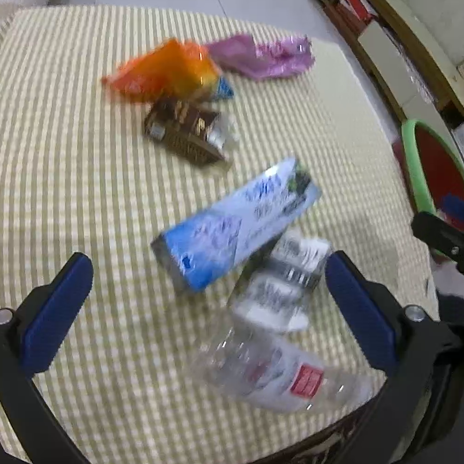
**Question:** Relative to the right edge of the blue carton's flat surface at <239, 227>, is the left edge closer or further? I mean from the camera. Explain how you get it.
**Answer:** Normal (right, down, forward): x=0.37, y=-0.24, z=-0.90
Result: Closer

